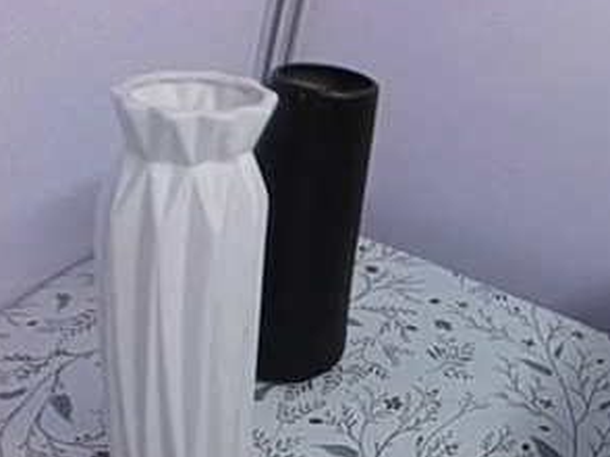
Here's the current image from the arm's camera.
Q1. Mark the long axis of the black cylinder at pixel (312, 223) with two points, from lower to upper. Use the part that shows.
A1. (306, 381) and (327, 66)

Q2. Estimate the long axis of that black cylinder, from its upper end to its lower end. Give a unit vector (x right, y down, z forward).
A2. x=-0.04, y=0.92, z=0.40

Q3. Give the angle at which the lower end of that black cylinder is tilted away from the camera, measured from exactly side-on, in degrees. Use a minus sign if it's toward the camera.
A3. 24

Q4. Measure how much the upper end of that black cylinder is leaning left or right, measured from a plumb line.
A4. left by 5 degrees

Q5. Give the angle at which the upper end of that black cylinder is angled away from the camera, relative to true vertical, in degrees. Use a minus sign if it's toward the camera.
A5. 1

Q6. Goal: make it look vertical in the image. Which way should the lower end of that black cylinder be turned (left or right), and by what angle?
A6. turn it right by 4 degrees

